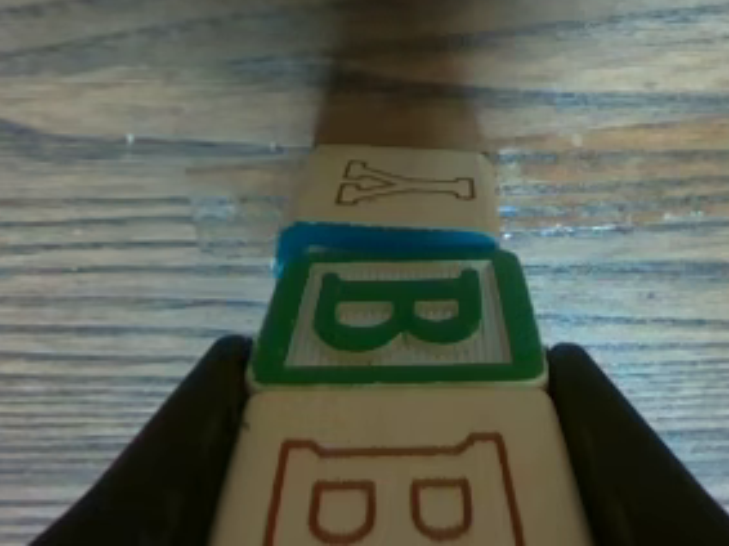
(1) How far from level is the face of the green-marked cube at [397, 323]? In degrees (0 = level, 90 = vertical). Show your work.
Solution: Normal (right, down, forward): (-0.01, -0.83, -0.56)
Up: (-0.09, 0.47, -0.88)
Result: 84 degrees
